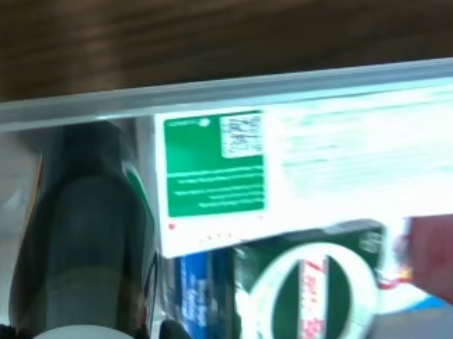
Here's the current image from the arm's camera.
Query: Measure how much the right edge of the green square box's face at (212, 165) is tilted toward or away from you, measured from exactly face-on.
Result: away from me by 23 degrees
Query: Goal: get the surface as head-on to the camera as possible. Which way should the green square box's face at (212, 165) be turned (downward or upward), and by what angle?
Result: turn it upward by 13 degrees
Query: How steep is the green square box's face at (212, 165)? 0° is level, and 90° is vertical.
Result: 3 degrees
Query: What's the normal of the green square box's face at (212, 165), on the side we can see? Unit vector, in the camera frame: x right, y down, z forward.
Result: [0.40, 0.22, -0.89]
